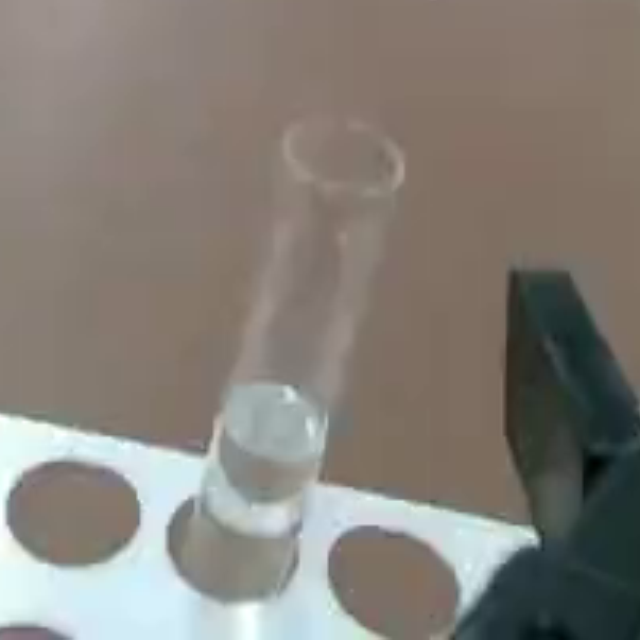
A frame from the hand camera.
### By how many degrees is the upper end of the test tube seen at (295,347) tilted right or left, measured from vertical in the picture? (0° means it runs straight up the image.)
16° right

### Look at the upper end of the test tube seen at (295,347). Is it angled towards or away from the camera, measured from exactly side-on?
towards

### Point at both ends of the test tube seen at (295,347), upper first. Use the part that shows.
(358,121) and (223,601)

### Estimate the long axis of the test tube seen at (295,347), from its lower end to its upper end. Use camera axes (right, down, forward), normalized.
(0.22, -0.71, -0.67)

